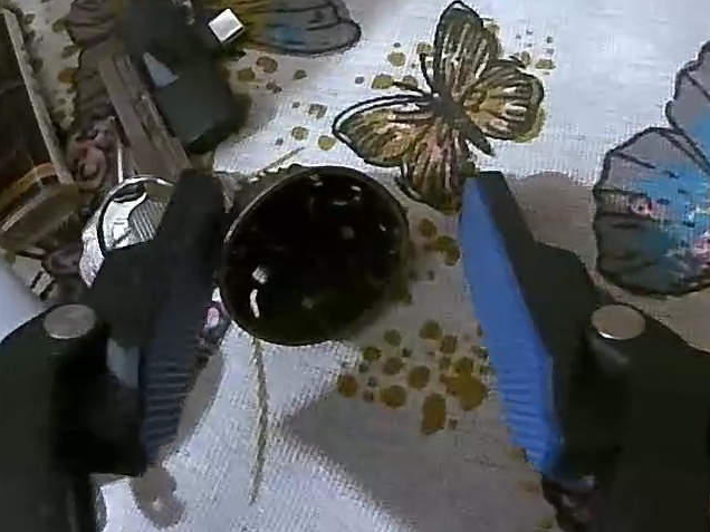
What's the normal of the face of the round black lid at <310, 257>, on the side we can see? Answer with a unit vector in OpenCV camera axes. (0.22, 0.36, -0.91)
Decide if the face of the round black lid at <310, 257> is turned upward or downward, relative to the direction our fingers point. up
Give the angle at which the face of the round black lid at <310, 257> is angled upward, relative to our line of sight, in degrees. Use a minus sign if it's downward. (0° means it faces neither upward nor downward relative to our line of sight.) -21
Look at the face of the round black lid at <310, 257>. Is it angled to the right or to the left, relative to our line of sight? right
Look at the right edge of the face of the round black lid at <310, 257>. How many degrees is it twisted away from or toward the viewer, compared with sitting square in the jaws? 11° away
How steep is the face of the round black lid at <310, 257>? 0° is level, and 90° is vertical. 44°
